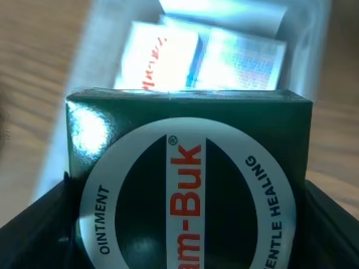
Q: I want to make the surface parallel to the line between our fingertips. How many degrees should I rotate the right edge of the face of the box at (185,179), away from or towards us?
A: turn it 1 degree away from us
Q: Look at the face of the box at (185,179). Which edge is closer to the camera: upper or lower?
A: the upper edge
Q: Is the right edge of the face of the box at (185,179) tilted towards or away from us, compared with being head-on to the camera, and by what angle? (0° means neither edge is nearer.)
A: 2 degrees towards us
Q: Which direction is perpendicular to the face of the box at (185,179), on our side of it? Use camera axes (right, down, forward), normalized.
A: [-0.04, 0.22, -0.97]
